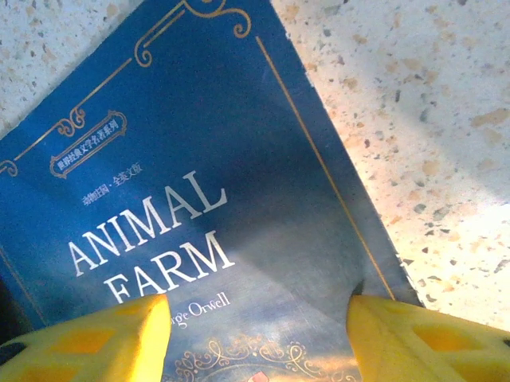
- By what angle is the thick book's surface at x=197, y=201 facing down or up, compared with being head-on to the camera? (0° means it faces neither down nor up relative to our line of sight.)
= 15 degrees down
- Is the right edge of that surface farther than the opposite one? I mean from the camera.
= no
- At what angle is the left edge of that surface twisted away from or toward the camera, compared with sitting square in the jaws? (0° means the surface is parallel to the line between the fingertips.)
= 14 degrees away
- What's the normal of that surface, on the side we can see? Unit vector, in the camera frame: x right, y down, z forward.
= x=-0.26, y=0.20, z=-0.95
